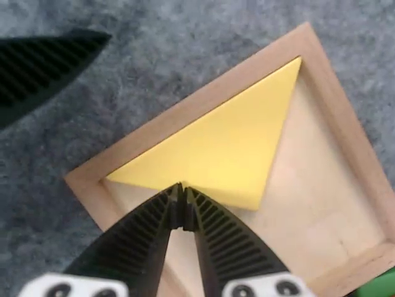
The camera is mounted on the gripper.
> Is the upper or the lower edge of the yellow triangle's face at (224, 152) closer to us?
upper
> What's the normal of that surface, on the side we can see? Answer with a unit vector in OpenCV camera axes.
(0.07, 0.20, -0.98)
